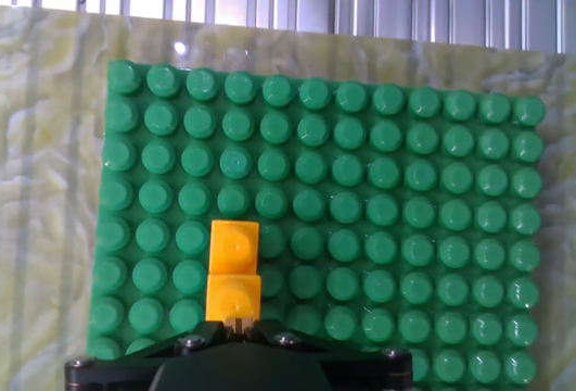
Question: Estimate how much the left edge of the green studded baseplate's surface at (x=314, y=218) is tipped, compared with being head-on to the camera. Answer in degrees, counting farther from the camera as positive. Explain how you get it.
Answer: Normal (right, down, forward): [0.19, -0.02, -0.98]
Result: -14

